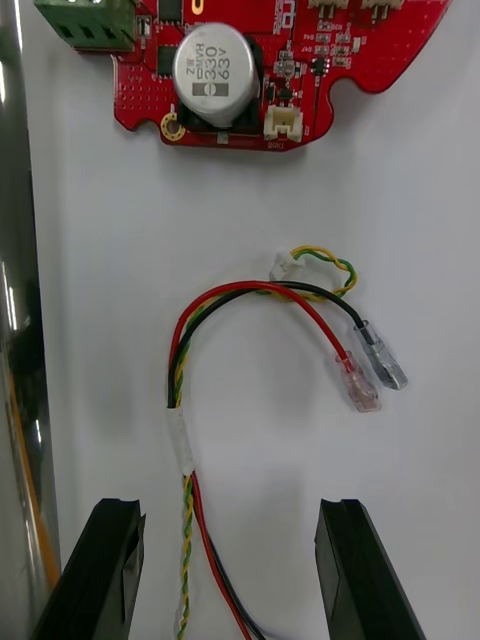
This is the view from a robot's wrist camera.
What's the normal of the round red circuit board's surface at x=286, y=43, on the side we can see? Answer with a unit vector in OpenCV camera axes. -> (-0.14, 0.29, -0.95)
